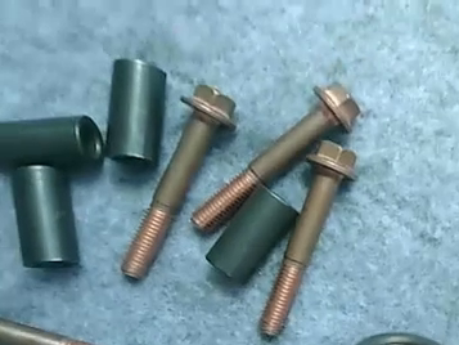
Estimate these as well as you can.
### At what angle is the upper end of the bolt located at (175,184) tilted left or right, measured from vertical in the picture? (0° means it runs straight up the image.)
26 deg right

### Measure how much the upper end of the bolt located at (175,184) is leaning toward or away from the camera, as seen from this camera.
5 deg toward

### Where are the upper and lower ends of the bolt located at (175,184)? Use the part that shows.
(220,90) and (130,277)

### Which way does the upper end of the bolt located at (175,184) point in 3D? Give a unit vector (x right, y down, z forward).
[0.45, -0.89, -0.02]

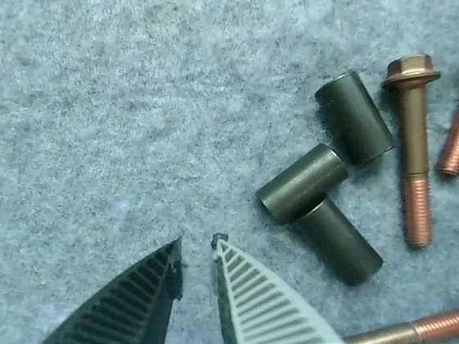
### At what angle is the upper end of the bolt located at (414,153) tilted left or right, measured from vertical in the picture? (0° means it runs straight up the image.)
4 deg left

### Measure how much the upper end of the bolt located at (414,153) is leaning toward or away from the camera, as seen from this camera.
1 deg toward

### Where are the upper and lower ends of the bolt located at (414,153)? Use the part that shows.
(407,56) and (420,247)

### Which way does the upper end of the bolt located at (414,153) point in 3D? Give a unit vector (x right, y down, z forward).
[-0.10, -0.99, -0.01]

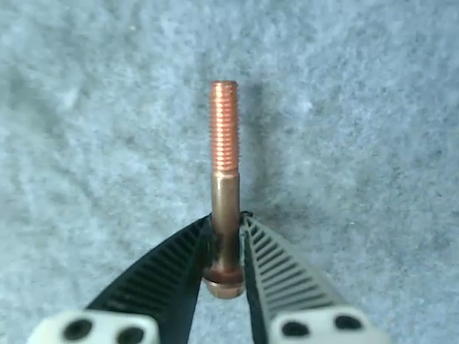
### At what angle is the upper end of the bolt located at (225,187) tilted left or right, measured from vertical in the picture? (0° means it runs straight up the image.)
1 deg left

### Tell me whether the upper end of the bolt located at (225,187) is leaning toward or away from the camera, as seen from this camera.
toward

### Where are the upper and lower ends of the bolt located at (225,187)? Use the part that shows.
(223,81) and (226,298)

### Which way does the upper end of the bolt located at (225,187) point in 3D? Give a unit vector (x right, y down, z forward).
[-0.01, -0.95, -0.32]

